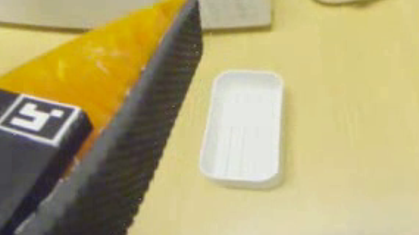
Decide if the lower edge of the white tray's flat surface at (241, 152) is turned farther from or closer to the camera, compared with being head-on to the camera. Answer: Closer to the camera.
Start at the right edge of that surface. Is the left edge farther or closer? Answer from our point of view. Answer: Farther.
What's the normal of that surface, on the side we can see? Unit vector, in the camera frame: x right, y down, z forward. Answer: (-0.21, -0.45, -0.87)
